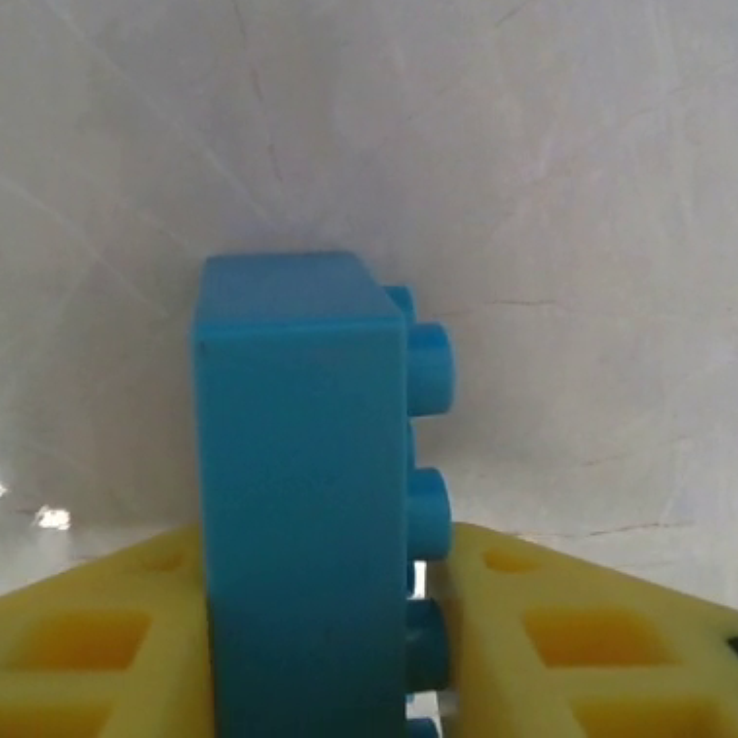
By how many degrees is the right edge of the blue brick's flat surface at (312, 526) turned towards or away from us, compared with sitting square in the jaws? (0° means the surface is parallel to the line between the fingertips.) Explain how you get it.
Normal (right, down, forward): [0.17, 0.32, -0.93]
Line between the fingertips: [1.00, -0.01, 0.05]
Result: away by 7 deg
